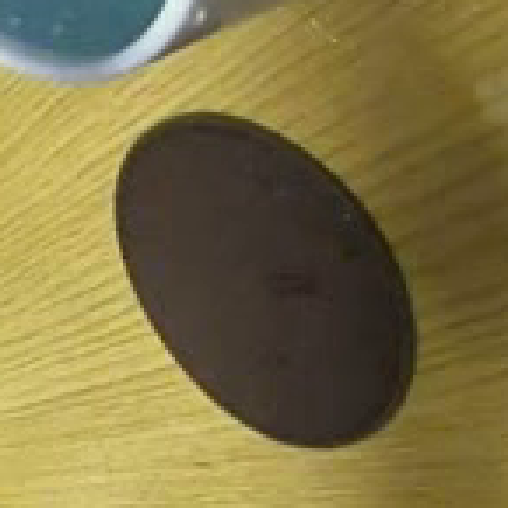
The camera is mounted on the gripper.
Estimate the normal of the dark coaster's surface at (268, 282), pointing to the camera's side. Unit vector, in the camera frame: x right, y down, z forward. (-0.64, 0.41, -0.65)
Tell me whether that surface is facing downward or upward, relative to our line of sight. Downward
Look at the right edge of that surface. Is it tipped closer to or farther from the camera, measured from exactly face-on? Closer to the camera
